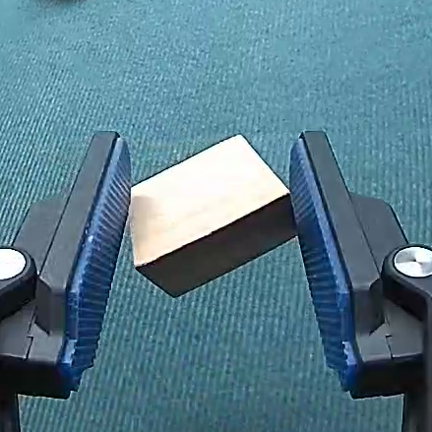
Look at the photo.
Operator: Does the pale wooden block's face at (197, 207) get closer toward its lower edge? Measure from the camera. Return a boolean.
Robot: true
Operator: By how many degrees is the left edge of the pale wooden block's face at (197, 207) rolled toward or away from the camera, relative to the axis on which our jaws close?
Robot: away by 23 degrees
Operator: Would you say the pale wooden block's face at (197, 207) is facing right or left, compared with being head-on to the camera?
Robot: left
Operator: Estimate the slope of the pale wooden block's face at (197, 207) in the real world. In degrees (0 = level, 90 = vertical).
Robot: 14 degrees
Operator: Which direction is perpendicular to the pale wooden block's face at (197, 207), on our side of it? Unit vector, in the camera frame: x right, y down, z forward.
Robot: (-0.39, -0.55, -0.73)
